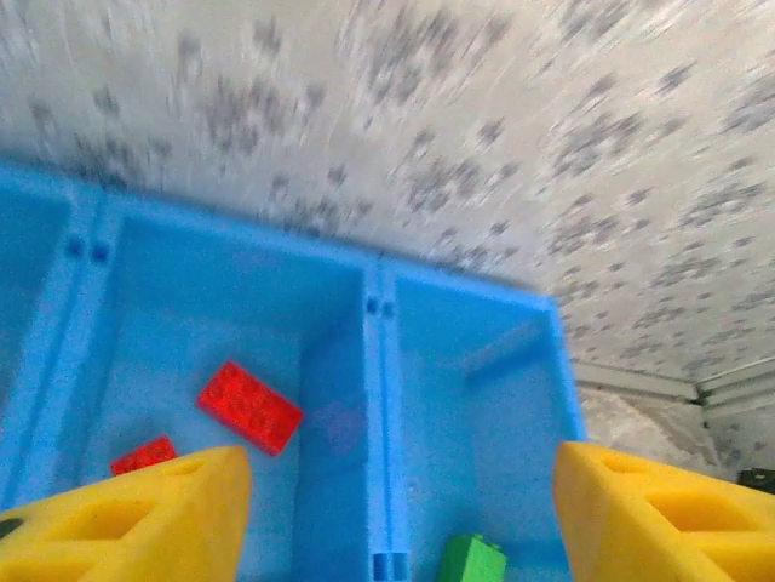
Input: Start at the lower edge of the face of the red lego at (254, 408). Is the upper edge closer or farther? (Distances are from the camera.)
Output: Farther.
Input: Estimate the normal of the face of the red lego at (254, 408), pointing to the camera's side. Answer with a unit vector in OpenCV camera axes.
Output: (0.44, -0.38, -0.81)
